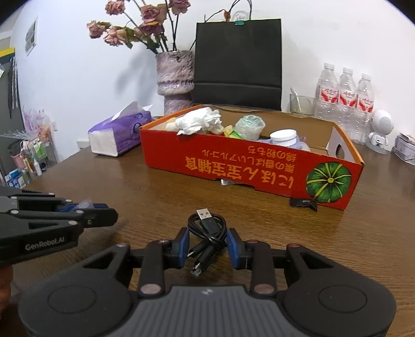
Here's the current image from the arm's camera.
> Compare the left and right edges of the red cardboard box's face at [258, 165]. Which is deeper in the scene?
left
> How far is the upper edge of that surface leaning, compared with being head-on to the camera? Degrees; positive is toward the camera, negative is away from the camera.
28
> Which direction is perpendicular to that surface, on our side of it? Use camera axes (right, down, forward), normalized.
x=-0.42, y=0.48, z=-0.77
